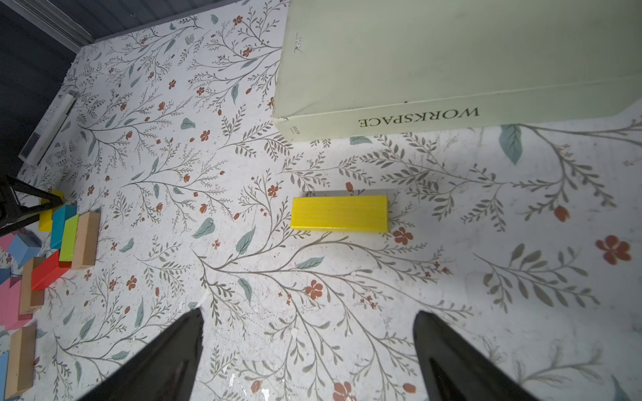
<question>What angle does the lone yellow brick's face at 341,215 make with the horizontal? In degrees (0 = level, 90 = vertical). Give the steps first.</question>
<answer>Normal (right, down, forward): x=-0.30, y=-0.28, z=-0.91
Up: x=-0.30, y=-0.28, z=-0.91
Result: 0°</answer>
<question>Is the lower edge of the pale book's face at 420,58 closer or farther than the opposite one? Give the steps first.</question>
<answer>Normal (right, down, forward): x=-0.30, y=-0.25, z=-0.92
Result: closer</answer>
